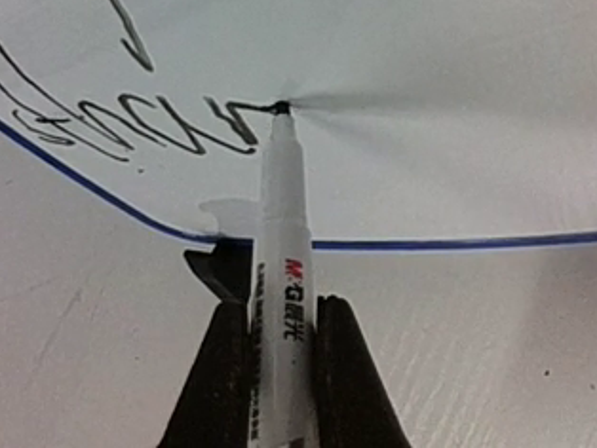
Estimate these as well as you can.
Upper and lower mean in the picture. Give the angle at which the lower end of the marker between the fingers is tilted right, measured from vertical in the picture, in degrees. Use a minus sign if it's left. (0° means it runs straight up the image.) 0
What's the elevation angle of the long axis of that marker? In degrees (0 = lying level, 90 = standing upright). 29 deg
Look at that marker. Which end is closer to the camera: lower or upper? lower
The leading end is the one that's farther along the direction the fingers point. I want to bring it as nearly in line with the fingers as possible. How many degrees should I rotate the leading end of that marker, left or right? 0 deg
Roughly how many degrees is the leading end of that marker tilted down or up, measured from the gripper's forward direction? 1 deg down
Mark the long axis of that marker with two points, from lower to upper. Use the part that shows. (282, 447) and (284, 103)
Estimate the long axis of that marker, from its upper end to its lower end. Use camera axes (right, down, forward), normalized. x=0.01, y=0.71, z=-0.71
